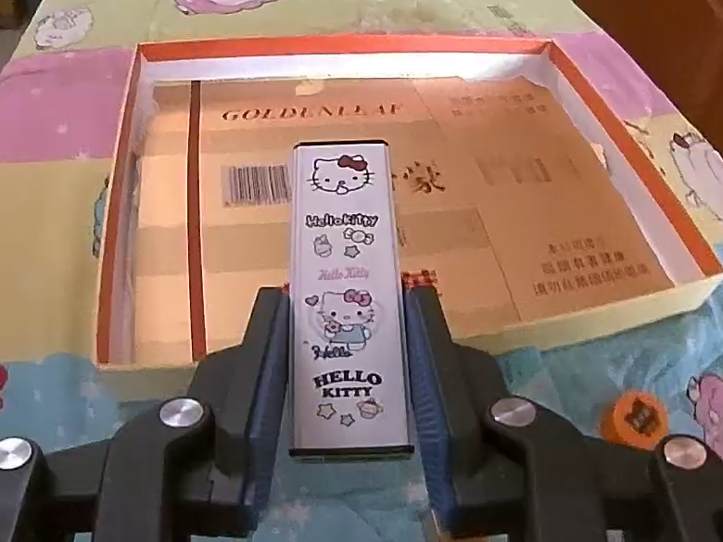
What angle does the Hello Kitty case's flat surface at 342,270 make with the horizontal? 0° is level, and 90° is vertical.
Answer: 15°.
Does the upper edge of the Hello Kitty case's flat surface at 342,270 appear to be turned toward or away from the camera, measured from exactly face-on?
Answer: Away.
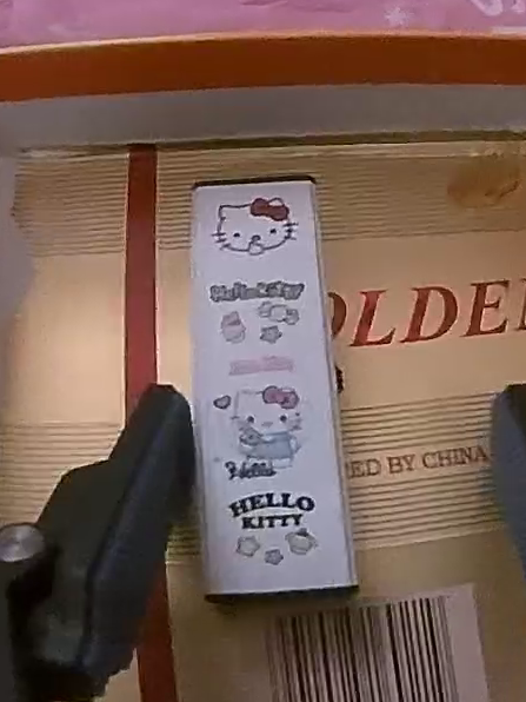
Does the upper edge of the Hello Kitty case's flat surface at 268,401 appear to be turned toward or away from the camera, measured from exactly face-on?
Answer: Away.
